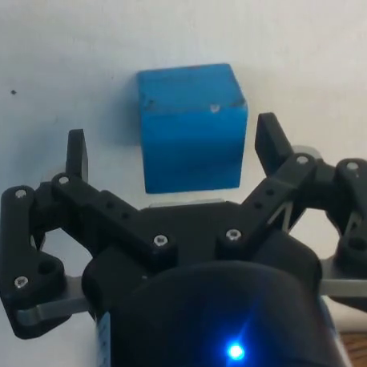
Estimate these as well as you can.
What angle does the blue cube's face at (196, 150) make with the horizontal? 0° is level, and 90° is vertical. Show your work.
Normal (right, down, forward): x=0.10, y=0.58, z=-0.81
Up: x=0.11, y=0.61, z=-0.79
Result: 2°
